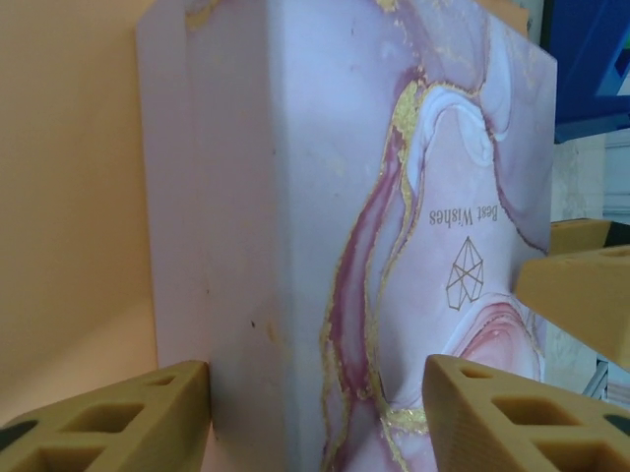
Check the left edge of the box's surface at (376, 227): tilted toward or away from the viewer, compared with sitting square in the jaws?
toward
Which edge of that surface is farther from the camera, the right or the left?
right
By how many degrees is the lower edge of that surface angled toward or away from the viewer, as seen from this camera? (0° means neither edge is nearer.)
away by 4 deg
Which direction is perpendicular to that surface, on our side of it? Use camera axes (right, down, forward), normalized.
x=0.68, y=0.06, z=-0.73
